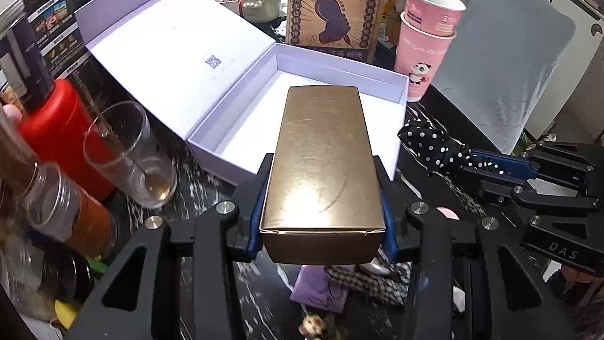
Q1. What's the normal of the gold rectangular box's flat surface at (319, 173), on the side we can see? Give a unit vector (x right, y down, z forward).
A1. [-0.04, -0.65, -0.75]

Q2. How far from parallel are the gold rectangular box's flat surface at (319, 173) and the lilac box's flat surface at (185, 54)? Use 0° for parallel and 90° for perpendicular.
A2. 33 deg

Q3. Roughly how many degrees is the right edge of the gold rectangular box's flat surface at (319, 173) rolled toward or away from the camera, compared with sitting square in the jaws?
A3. 0 deg

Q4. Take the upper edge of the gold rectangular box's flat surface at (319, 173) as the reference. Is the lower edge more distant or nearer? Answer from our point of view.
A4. Nearer

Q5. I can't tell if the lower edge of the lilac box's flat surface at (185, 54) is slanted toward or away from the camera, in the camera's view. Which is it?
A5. Toward the camera

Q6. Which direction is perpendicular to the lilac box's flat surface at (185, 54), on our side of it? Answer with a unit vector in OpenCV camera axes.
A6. [0.39, -0.29, -0.87]

